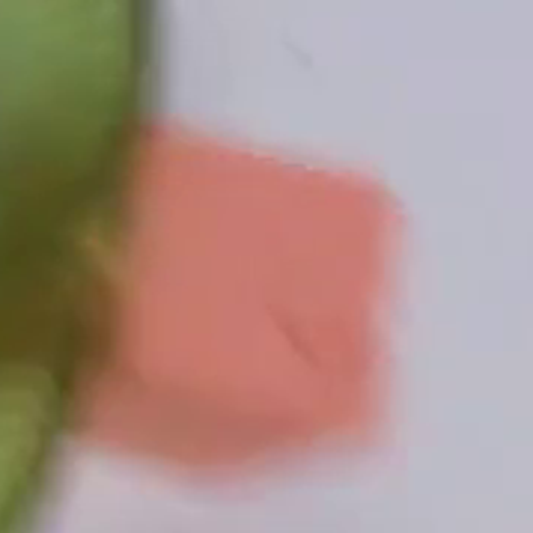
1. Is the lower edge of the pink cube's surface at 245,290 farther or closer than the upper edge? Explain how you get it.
Normal (right, down, forward): (0.59, -0.20, -0.78)
Result: closer
